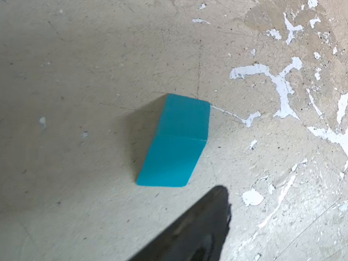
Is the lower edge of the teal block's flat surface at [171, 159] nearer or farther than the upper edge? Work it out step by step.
Normal (right, down, forward): (-0.09, 0.65, -0.76)
Result: Farther
